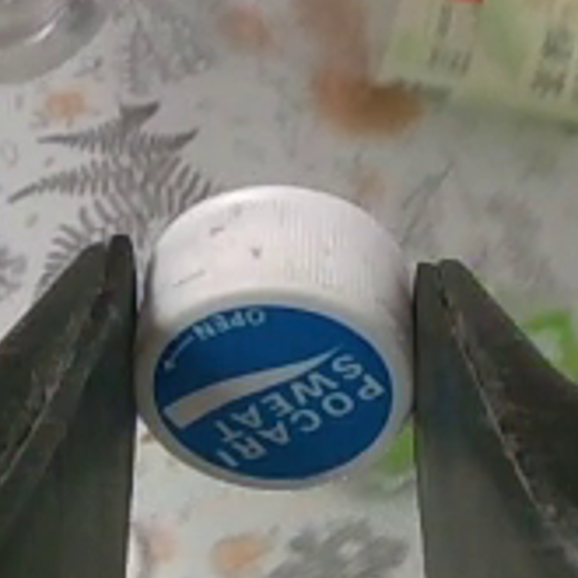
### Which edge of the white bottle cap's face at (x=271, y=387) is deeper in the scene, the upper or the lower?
lower

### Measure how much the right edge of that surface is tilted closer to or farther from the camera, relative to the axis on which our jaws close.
1 deg closer

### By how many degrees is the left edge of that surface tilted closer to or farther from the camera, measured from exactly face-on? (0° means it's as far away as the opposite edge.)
3 deg farther

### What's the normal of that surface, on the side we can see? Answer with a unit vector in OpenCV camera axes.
x=-0.03, y=0.61, z=-0.80

